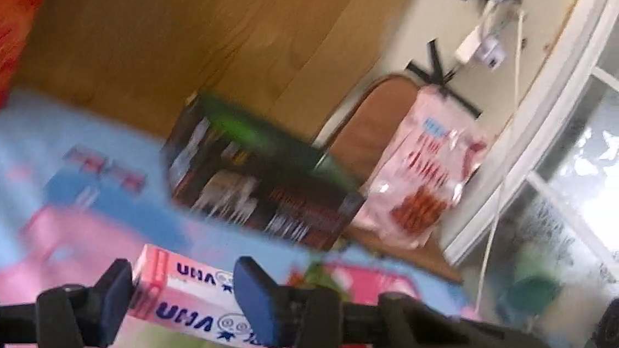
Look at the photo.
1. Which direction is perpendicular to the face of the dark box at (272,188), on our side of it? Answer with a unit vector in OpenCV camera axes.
x=0.38, y=0.49, z=-0.78
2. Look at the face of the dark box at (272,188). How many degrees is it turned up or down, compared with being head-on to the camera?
down by 33 degrees
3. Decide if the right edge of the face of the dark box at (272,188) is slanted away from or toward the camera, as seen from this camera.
away
